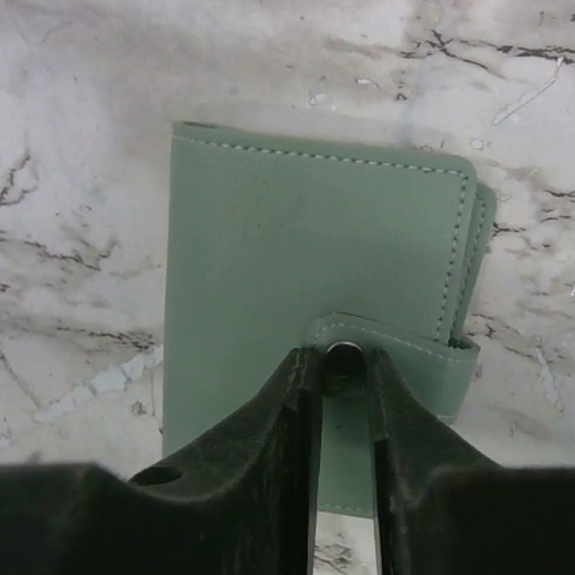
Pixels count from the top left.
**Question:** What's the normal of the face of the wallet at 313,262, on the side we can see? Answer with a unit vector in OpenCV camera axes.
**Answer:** x=-0.24, y=0.32, z=-0.92

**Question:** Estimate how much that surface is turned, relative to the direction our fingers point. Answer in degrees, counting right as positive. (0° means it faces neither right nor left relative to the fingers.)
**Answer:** -8

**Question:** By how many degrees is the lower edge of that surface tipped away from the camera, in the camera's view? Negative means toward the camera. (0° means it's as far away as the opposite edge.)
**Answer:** 16

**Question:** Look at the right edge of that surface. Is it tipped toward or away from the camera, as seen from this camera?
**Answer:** Toward the camera.

